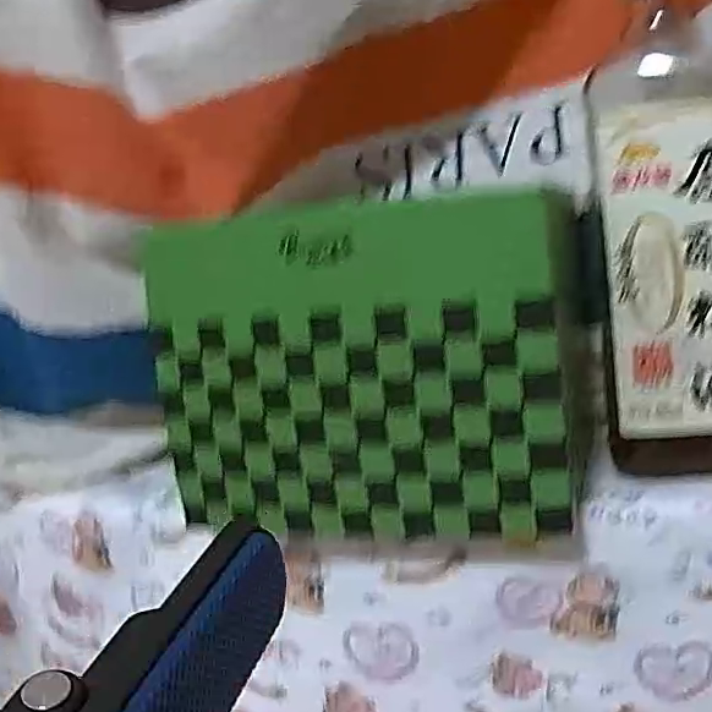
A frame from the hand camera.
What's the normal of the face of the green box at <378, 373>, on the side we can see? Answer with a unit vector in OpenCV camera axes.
(-0.35, 0.21, -0.91)

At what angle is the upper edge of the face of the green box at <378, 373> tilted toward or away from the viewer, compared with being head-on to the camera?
Toward by 14 degrees.

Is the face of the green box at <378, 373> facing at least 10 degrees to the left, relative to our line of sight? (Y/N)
Y

